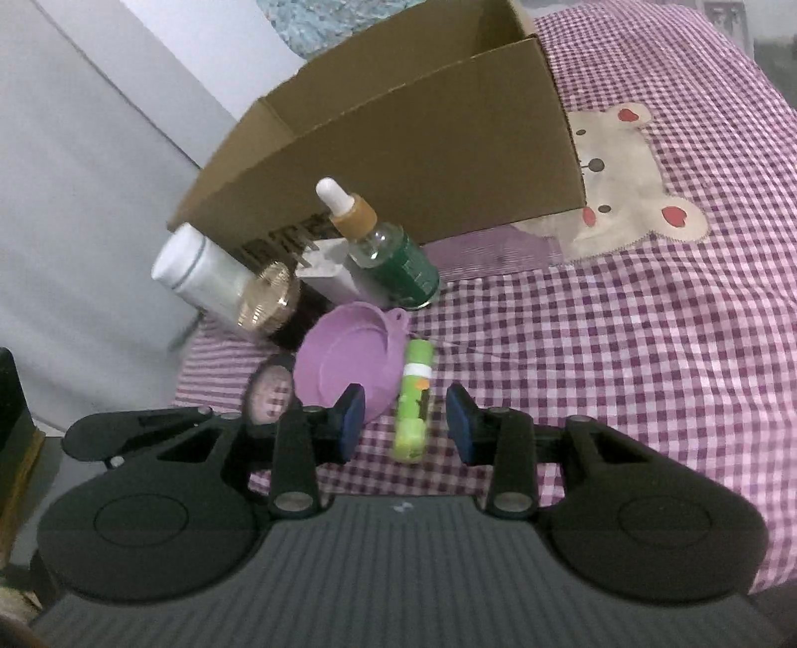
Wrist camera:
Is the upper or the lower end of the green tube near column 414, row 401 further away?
The upper end.

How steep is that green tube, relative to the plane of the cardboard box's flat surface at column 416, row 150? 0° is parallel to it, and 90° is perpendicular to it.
89°.

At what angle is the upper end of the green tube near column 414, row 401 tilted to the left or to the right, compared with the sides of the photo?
7° to the right.

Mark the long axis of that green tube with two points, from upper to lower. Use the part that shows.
column 421, row 339 and column 406, row 462

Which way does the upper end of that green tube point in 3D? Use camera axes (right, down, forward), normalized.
x=0.13, y=-0.89, z=0.43

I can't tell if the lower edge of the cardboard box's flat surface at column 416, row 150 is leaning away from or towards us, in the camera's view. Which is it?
Away from us.

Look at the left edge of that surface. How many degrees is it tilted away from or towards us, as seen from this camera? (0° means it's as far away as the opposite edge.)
7° away from us.

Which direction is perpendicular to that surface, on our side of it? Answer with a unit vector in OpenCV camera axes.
x=-0.12, y=0.89, z=-0.43

